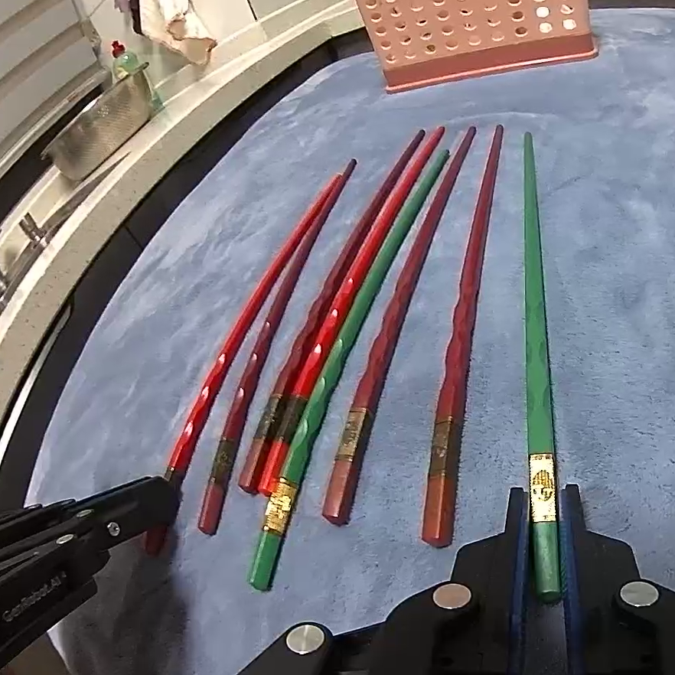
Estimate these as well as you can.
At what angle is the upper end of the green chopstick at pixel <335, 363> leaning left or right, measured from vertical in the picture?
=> 23 degrees right
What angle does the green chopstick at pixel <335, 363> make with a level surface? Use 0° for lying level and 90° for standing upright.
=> 0 degrees
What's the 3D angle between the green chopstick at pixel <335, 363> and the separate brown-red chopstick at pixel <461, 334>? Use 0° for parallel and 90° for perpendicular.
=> 8 degrees
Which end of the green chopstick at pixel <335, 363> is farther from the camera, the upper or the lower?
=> the upper end
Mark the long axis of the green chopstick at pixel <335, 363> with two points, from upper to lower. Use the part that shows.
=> <446, 149> and <257, 589>
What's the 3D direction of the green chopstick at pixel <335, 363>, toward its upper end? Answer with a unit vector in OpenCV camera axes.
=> [0.37, -0.79, 0.49]
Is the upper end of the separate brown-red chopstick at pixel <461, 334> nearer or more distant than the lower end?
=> more distant
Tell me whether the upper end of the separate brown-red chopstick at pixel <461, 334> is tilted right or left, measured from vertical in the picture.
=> right
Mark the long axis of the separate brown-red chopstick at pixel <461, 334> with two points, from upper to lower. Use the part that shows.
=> <499, 125> and <435, 546>
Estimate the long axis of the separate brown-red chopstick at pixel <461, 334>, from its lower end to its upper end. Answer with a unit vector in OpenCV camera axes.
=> [0.26, -0.78, 0.57]
